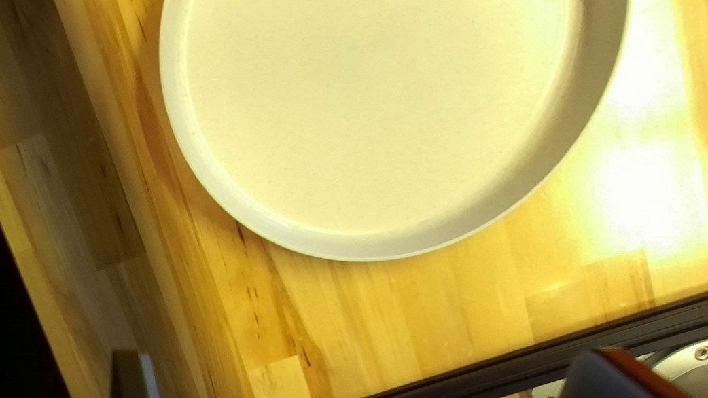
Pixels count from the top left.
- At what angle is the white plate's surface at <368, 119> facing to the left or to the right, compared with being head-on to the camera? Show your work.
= Normal (right, down, forward): x=0.24, y=0.04, z=-0.97
Result: 14° right
